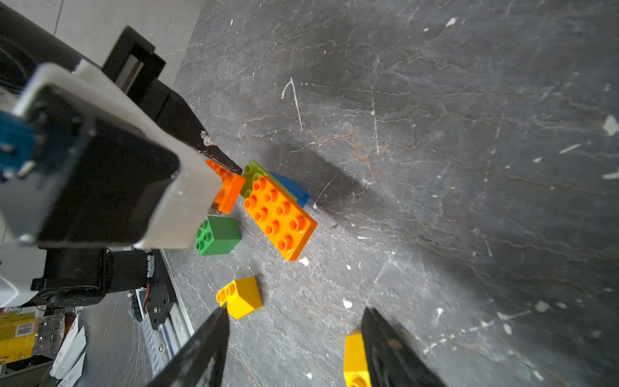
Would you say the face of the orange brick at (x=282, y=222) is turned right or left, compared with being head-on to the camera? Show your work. Normal (right, down, forward): [-0.52, -0.15, -0.84]
Result: Left
